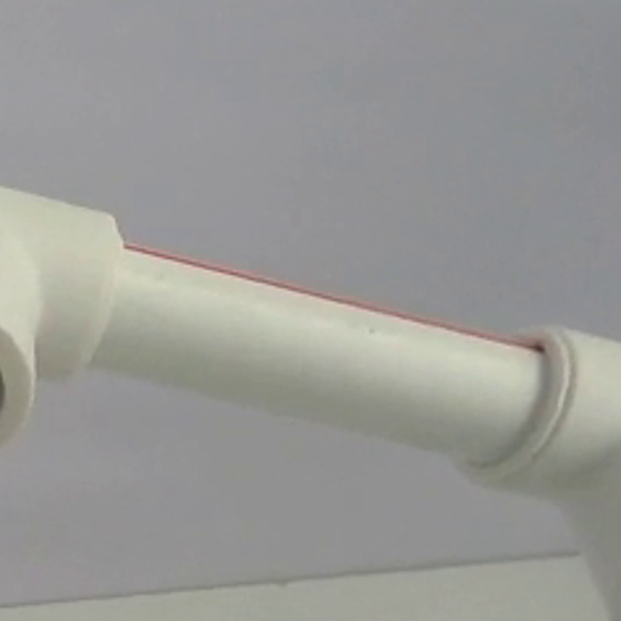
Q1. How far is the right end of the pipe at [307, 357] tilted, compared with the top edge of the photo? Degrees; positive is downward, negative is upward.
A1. 15

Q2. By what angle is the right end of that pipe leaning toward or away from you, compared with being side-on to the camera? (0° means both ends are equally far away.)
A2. 22° away

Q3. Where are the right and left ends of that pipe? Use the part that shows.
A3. [535, 417] and [106, 304]

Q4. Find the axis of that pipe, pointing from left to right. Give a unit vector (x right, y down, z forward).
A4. (0.89, 0.29, 0.35)

